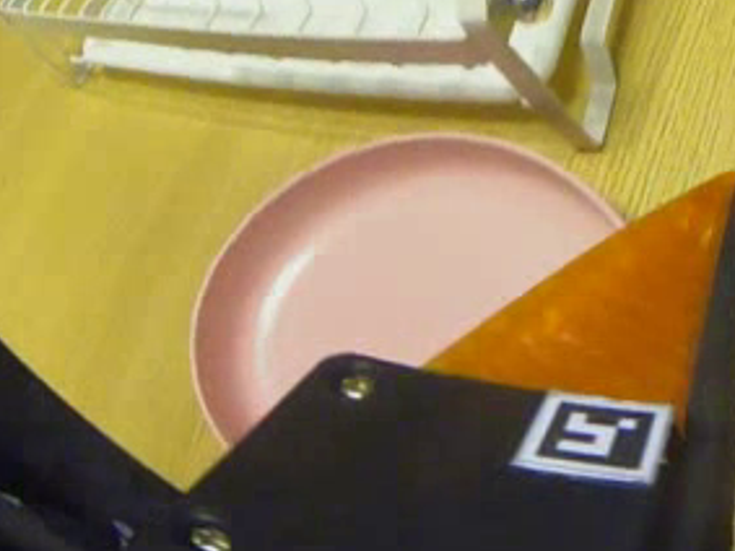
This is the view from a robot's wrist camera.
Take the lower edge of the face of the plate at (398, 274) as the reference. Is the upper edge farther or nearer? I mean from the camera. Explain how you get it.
Normal (right, down, forward): (-0.60, -0.33, -0.72)
Result: farther
